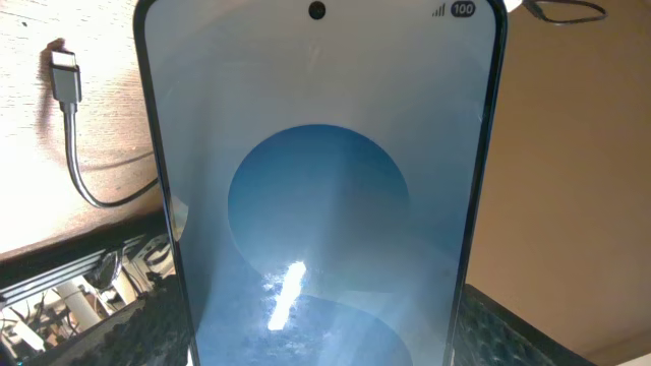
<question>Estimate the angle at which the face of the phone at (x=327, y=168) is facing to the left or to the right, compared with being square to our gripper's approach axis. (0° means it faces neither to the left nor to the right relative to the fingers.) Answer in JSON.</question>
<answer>{"direction": "none", "degrees": 0}</answer>
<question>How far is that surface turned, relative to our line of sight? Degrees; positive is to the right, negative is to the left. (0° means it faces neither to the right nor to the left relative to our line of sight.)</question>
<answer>0</answer>
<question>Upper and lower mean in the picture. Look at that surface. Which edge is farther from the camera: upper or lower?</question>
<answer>The lower edge.</answer>
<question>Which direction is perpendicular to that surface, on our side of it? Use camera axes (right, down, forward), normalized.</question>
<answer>x=0.00, y=0.32, z=-0.95</answer>
